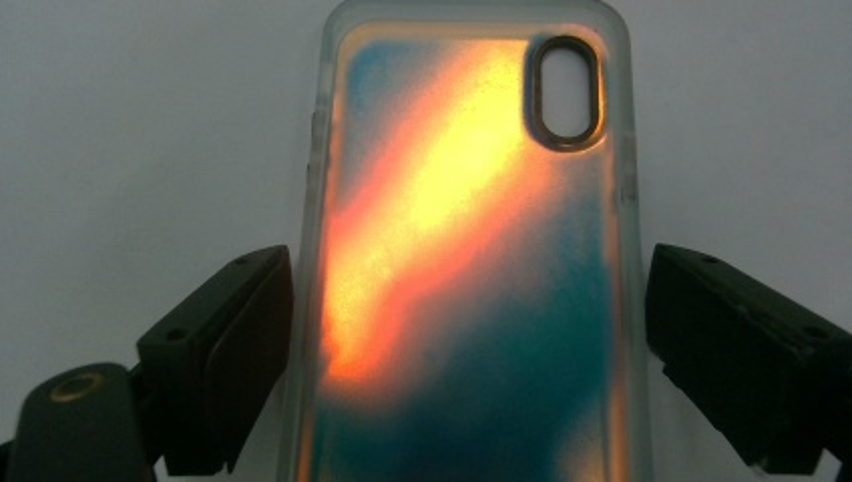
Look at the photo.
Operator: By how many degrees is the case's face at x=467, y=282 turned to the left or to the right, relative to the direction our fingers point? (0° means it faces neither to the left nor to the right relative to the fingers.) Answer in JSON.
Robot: {"direction": "left", "degrees": 2}
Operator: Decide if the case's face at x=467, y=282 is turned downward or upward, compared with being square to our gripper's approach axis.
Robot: up
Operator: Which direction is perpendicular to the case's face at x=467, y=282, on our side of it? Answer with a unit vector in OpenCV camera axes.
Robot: x=-0.03, y=-0.17, z=-0.99
